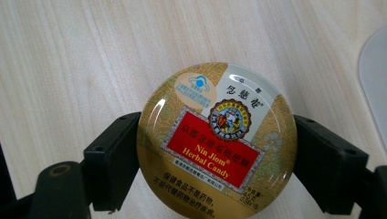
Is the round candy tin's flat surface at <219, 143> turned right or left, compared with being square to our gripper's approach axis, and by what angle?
Left by 2°.
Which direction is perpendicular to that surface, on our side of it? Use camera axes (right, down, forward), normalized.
x=-0.02, y=0.00, z=-1.00
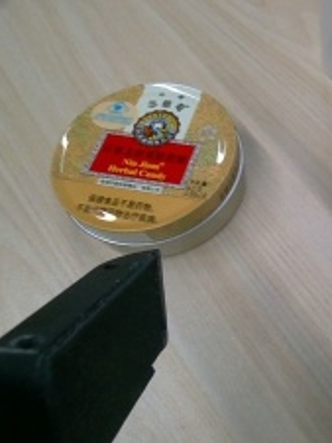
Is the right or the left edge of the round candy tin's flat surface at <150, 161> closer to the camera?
Right.
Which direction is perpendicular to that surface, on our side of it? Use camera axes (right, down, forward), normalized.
x=-0.30, y=-0.47, z=-0.83
